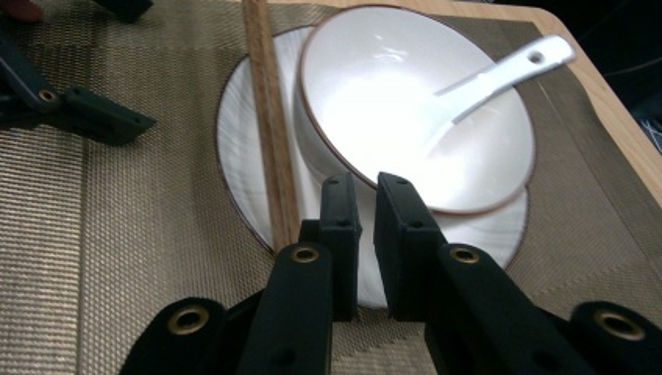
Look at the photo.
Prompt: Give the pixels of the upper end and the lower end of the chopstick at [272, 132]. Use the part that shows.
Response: [254, 0] and [289, 249]

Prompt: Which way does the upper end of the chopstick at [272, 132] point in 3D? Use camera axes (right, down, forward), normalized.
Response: x=-0.18, y=-0.91, z=0.37

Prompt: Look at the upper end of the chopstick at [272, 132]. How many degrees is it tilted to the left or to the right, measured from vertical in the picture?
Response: 8° to the left

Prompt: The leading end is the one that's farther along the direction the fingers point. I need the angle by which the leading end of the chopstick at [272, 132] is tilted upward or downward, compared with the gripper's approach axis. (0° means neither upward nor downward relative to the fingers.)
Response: 50° upward

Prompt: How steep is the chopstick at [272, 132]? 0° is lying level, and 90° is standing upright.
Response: 2°

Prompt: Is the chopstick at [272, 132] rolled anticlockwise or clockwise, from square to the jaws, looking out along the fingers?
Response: anticlockwise

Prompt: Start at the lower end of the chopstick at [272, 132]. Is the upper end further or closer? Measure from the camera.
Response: further

